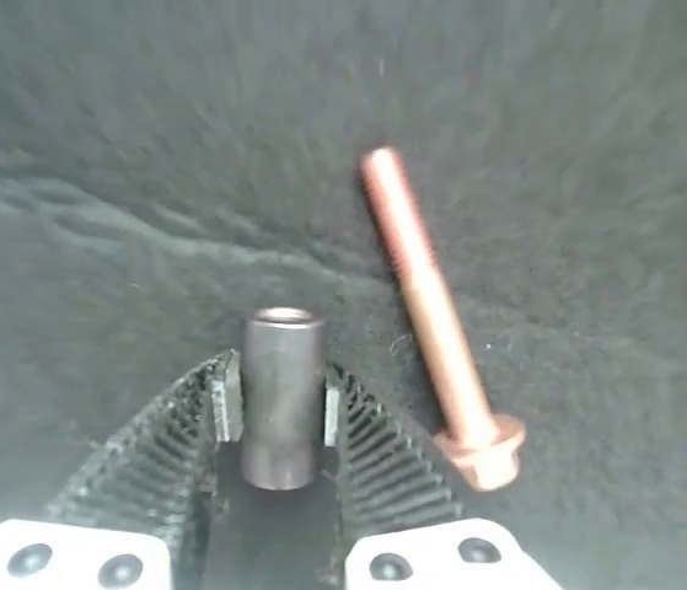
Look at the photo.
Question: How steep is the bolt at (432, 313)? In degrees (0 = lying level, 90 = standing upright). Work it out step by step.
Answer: Ends: upper (374, 149); lower (494, 489)
Axis, lower to upper (right, down, forward): [-0.34, -0.94, -0.04]
Up: [-0.10, 0.23, -0.97]
Result: 8°.

